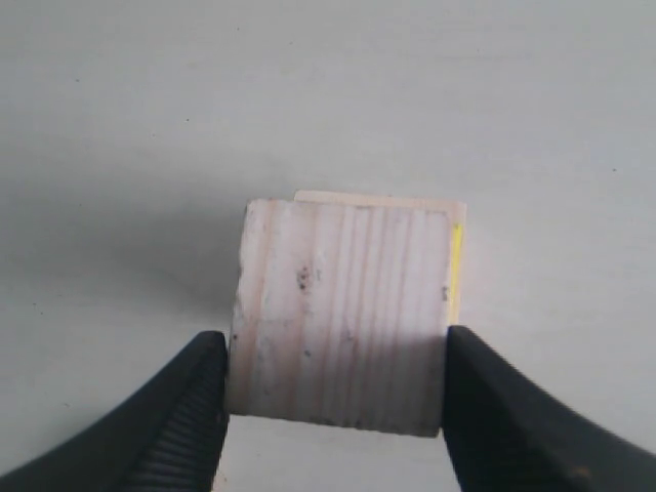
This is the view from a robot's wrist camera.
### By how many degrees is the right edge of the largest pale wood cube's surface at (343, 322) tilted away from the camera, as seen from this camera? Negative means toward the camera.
-4

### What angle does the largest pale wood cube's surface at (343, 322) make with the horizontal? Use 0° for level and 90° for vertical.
5 deg.

